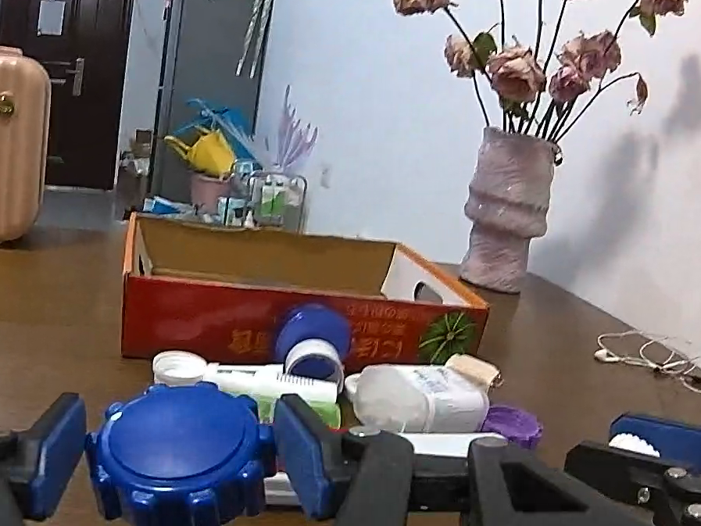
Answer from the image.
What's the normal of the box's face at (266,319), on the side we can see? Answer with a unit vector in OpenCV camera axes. x=0.30, y=0.31, z=-0.90
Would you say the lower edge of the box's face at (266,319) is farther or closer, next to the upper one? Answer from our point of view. Farther.
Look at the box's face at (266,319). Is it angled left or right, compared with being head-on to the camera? Right.
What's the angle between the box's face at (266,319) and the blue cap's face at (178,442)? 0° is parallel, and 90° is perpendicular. 75°.
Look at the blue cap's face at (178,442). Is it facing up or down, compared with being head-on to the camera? Up.
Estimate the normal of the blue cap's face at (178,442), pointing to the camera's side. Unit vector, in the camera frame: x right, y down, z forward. x=0.07, y=-0.83, z=-0.56
